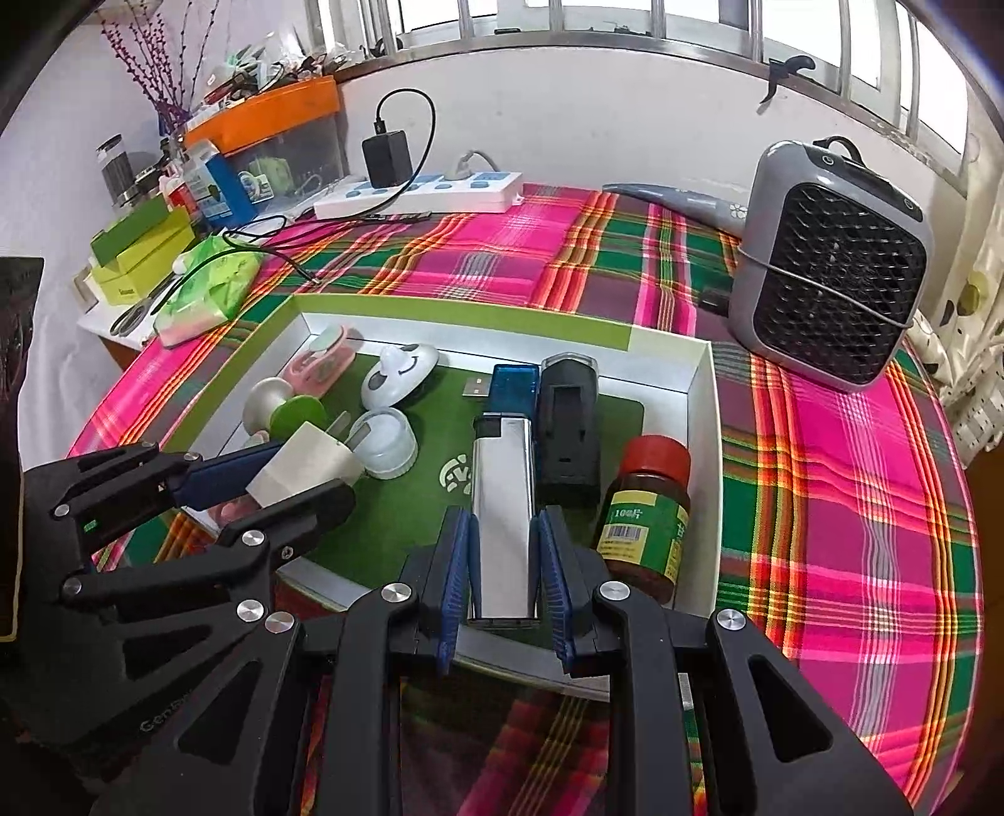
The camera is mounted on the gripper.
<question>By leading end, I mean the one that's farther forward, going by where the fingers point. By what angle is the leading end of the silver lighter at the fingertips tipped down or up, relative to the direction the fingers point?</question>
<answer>up by 41°</answer>
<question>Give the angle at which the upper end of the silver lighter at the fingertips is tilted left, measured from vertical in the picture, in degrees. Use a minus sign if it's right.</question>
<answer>1</answer>
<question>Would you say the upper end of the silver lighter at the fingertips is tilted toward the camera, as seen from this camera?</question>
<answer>nope</answer>
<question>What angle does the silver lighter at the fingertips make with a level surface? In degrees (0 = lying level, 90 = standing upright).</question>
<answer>4°</answer>
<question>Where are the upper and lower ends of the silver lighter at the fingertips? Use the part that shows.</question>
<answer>x=501, y=412 and x=504, y=627</answer>
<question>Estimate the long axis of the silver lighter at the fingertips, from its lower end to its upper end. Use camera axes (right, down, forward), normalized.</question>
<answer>(-0.01, -0.80, 0.59)</answer>
